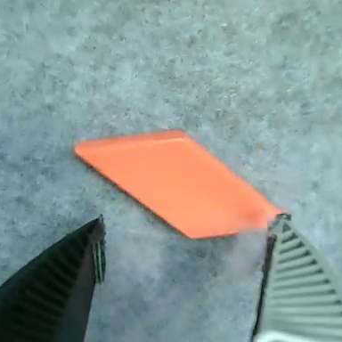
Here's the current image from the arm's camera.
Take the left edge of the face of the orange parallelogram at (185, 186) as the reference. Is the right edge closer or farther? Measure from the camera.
farther
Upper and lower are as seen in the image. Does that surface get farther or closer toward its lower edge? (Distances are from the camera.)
farther
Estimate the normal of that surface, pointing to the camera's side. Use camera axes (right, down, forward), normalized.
x=0.12, y=0.32, z=-0.94
